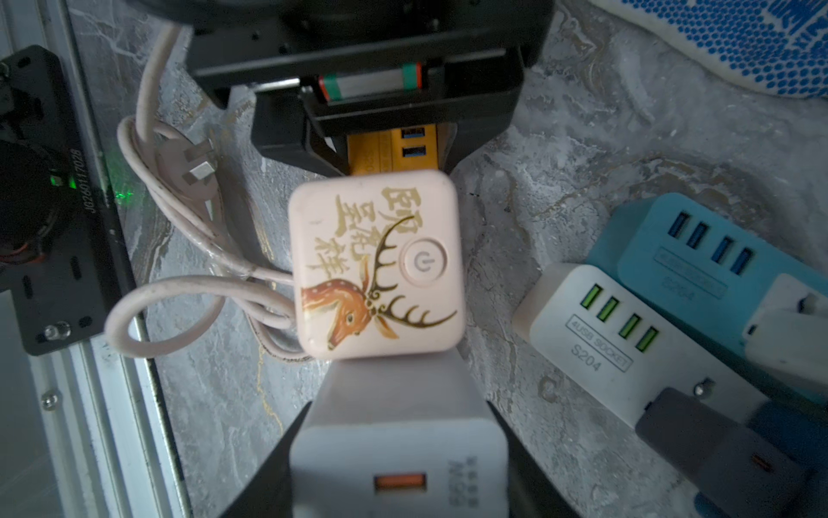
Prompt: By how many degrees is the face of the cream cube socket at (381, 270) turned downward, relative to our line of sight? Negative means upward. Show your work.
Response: Normal (right, down, forward): [0.03, 0.07, -1.00]
Result: 6

